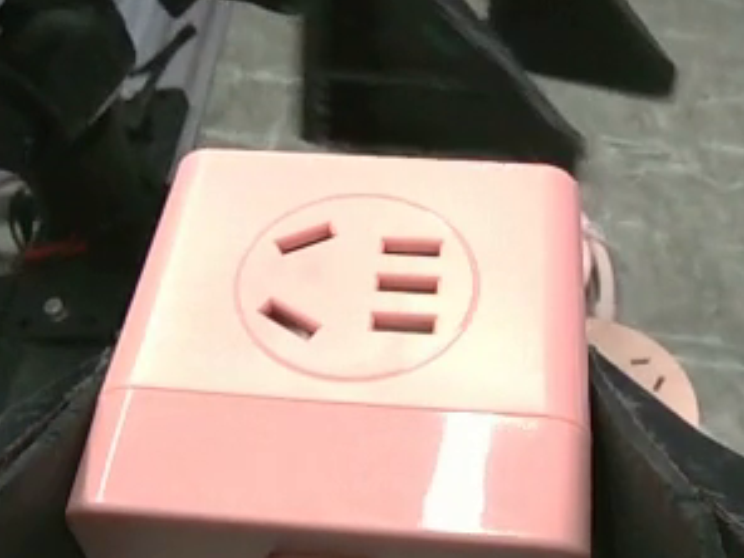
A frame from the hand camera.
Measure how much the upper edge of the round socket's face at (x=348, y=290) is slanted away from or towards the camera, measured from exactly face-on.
Away from the camera by 39 deg.
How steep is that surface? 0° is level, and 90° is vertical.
8 deg.
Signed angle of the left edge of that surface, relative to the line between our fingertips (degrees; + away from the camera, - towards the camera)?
2
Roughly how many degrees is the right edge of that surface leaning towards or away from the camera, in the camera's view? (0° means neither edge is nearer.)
Towards the camera by 5 deg.
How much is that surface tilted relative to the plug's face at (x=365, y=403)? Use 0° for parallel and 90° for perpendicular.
0 deg.
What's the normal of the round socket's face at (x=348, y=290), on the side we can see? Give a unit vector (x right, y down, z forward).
x=-0.05, y=-0.63, z=-0.77
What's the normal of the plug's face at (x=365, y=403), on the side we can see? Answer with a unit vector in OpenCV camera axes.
x=-0.05, y=-0.63, z=-0.77
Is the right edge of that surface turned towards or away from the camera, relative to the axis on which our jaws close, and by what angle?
Towards the camera by 2 deg.
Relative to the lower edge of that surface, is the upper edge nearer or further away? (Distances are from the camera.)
Further away.
